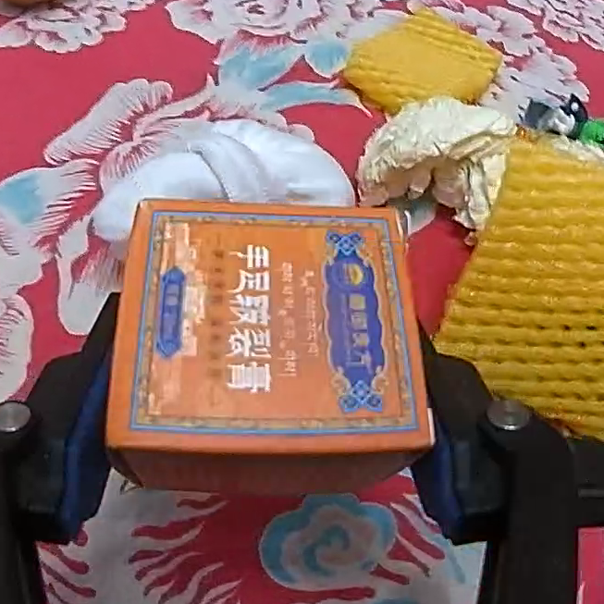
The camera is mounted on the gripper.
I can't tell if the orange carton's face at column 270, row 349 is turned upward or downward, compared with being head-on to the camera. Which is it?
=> up
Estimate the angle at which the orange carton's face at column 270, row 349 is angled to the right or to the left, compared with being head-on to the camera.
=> right by 5°
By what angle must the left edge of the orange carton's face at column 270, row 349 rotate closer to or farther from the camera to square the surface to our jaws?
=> turn it farther from the camera by 4°
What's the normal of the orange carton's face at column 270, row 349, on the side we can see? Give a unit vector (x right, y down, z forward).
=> x=0.13, y=-0.43, z=-0.89
